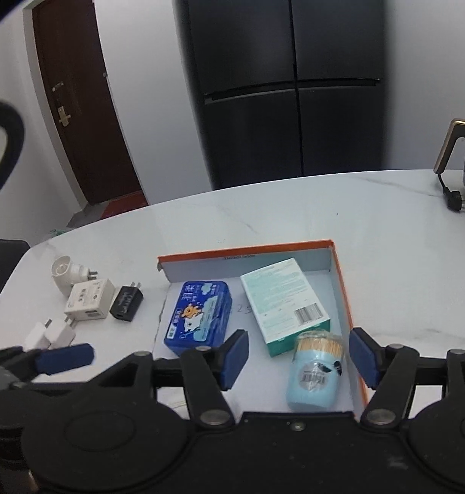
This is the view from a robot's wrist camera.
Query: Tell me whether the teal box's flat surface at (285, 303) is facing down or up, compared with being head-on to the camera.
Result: up
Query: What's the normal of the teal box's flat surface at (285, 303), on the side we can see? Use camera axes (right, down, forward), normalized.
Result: [-0.22, -0.74, -0.64]
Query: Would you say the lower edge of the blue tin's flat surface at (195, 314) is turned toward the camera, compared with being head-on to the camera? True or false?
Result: true
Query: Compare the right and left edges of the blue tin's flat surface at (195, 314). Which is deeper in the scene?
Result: the left edge
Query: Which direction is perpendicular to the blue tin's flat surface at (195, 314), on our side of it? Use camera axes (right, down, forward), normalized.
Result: [-0.24, -0.73, -0.64]
